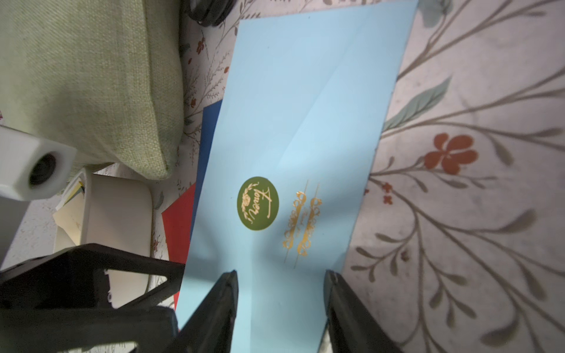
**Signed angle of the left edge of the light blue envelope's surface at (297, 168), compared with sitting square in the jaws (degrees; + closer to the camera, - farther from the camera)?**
-35

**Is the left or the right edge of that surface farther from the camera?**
left

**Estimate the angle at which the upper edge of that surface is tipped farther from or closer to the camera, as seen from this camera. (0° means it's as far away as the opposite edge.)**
farther by 9 degrees

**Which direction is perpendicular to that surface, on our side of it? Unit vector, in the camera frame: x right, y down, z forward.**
x=-0.57, y=-0.10, z=-0.82

